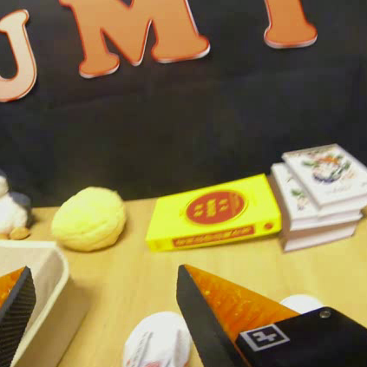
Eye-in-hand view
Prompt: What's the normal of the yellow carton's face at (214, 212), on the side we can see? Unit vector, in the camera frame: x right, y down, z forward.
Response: (-0.28, -0.82, -0.49)

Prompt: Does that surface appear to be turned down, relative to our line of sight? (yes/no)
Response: no

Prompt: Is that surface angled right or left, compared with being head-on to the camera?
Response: left

